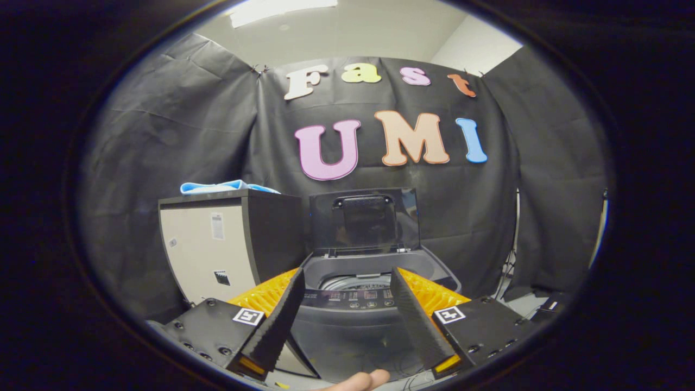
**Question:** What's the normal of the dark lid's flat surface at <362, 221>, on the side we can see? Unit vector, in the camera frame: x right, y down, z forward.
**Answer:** [-0.09, -0.08, -0.99]

